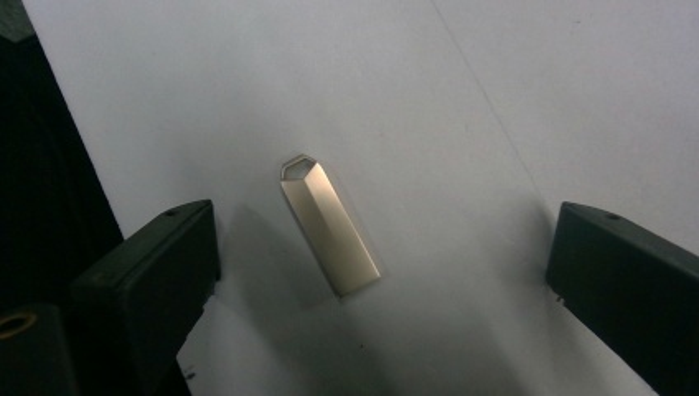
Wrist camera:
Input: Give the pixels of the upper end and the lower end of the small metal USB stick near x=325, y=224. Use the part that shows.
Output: x=291, y=159 and x=359, y=289
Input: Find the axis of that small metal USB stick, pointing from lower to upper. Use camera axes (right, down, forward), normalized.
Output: [-0.46, -0.89, 0.03]
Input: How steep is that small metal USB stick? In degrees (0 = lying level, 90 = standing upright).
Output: 2°.
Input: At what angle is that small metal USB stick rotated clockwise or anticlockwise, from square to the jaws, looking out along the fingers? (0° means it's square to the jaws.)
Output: 29° anticlockwise.
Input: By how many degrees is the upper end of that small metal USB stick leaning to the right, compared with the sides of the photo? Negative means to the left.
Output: -27
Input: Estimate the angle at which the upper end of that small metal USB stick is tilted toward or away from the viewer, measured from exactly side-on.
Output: 0°.
